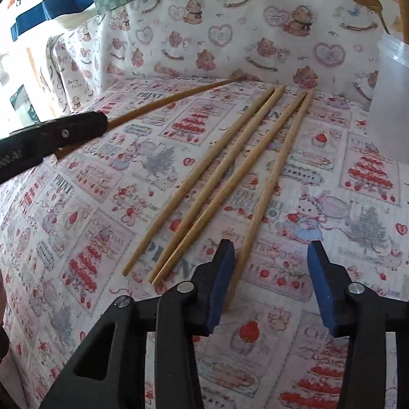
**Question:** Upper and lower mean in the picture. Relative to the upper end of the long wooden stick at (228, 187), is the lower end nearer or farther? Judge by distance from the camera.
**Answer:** Nearer.

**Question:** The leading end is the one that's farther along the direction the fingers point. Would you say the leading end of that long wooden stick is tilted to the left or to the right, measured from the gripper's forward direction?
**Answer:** Right.

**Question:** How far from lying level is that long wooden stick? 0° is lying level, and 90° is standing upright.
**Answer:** 0 degrees.

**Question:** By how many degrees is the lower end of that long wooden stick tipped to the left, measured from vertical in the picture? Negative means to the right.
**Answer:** 38

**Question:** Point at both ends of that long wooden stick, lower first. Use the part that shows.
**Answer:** (156, 286) and (306, 92)

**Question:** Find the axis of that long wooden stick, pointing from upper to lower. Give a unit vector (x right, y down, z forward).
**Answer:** x=-0.59, y=0.74, z=-0.33

